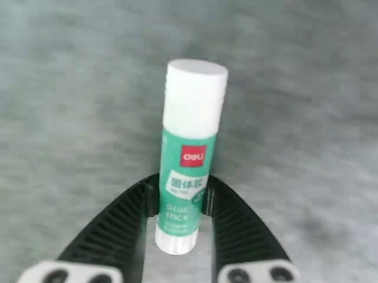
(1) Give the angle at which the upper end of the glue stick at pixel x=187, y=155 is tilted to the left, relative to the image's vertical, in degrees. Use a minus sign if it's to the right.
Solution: -7
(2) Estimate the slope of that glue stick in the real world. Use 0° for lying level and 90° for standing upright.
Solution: 1 degree.
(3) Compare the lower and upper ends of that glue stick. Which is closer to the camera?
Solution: The upper end.
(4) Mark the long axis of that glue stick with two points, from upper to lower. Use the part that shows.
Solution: x=199, y=60 and x=174, y=254
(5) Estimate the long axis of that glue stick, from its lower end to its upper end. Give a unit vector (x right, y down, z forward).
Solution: [0.11, -0.85, -0.51]
